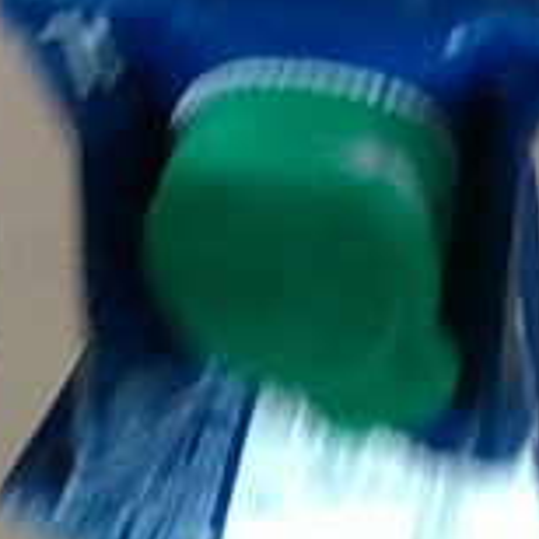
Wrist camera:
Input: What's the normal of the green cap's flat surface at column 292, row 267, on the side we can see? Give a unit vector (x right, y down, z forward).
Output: (-0.24, 0.58, -0.78)
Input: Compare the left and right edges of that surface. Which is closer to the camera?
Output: the right edge
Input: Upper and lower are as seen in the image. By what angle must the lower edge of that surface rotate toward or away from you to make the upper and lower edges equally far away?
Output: turn it 37 degrees toward me
